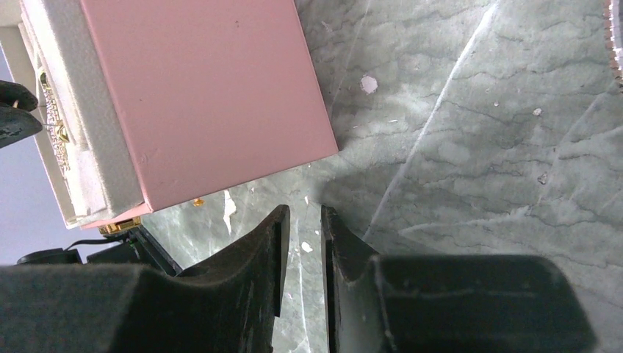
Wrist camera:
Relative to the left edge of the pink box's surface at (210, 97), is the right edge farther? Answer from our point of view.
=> Yes.
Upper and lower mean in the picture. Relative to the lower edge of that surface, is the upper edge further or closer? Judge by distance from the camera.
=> Further.
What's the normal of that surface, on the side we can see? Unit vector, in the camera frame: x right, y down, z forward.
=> x=0.65, y=-0.14, z=-0.75
